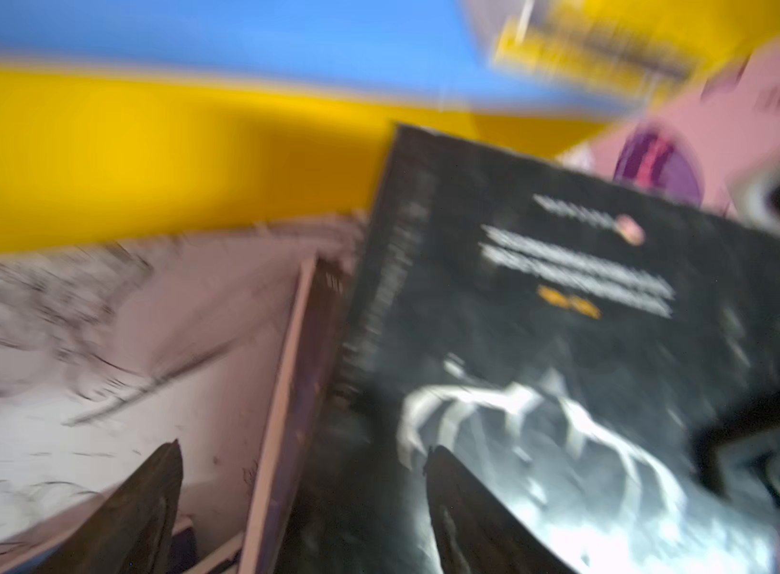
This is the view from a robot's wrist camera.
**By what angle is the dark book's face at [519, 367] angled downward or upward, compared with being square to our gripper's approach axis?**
up by 35°

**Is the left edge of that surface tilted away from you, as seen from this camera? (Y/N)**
N

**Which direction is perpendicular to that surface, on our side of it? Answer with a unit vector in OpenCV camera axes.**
x=0.27, y=-0.13, z=-0.95

